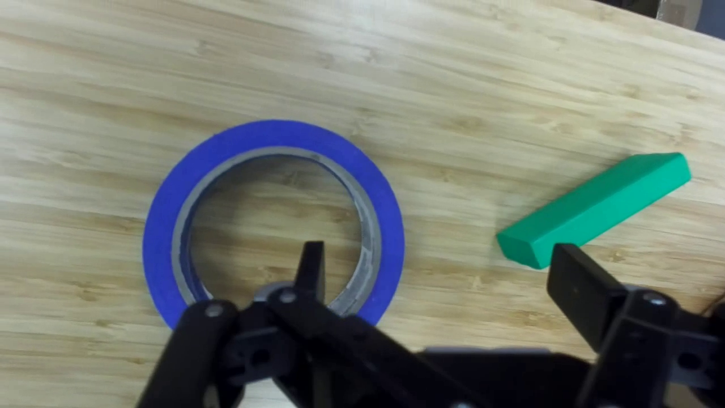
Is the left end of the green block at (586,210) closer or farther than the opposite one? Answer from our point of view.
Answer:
closer
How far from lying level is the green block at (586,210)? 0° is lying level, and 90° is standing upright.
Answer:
1 deg
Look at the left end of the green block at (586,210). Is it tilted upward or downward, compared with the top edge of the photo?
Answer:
down
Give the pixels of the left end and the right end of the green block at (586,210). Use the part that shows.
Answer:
(505,256) and (683,155)
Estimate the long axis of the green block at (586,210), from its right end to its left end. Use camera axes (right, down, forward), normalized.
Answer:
(-0.88, 0.45, -0.15)
